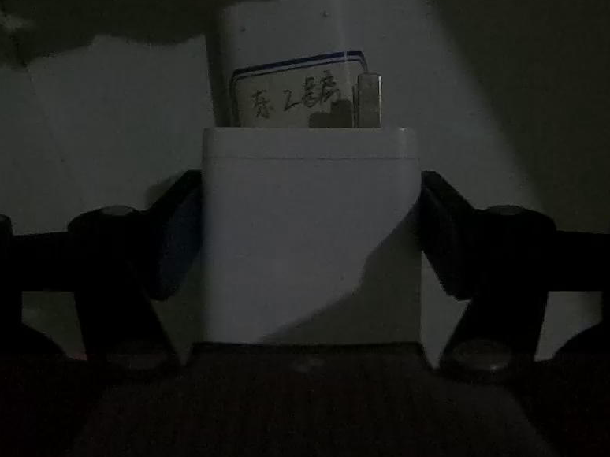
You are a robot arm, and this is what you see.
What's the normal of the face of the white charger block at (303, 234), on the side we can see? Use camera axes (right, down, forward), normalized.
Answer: [0.02, 0.14, -0.99]
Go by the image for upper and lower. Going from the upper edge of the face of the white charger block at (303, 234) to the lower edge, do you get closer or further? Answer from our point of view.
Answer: further
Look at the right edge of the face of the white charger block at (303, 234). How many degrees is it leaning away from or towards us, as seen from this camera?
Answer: 1 deg away
